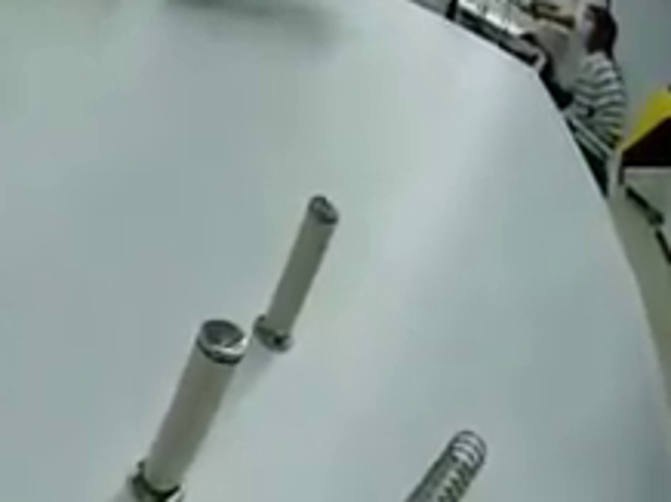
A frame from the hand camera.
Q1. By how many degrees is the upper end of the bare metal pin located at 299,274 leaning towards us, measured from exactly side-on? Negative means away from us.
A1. 30

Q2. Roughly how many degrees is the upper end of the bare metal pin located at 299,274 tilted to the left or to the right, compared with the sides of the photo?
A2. 23° to the right

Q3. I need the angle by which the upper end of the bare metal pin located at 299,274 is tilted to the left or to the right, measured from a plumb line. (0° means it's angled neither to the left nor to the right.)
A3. 0°

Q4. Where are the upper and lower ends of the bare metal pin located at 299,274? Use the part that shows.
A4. 328,200 and 267,346

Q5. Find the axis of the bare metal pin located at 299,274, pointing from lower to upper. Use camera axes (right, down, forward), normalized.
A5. (0.39, -0.80, -0.45)

